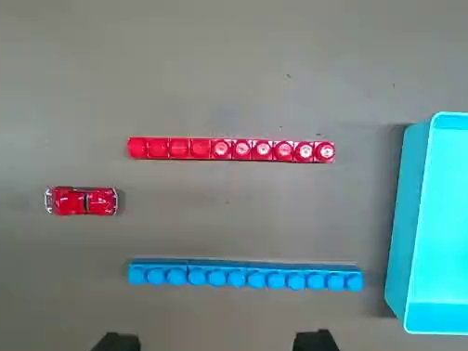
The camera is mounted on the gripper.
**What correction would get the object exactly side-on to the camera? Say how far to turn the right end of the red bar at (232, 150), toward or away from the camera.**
Turn it toward the camera by 3°.

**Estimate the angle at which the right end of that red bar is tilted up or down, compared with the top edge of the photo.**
Down by 1°.

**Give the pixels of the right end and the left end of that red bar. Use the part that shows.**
(335, 152) and (127, 148)

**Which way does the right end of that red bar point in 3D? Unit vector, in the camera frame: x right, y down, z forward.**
x=1.00, y=0.01, z=0.05

